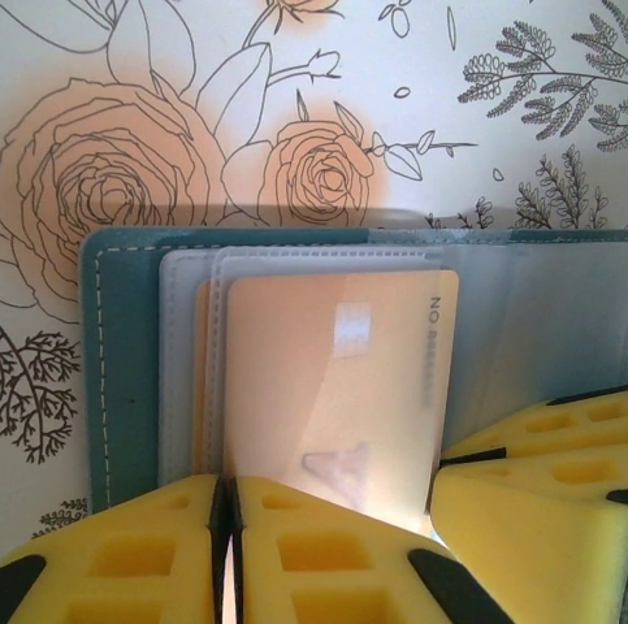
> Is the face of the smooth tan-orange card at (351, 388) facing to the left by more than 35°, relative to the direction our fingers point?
No.
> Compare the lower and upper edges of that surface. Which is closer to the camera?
The upper edge.
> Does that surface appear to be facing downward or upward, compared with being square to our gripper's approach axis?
Upward.
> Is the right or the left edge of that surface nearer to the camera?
The left edge.
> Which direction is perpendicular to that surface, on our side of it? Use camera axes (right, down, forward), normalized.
x=0.54, y=0.16, z=-0.82
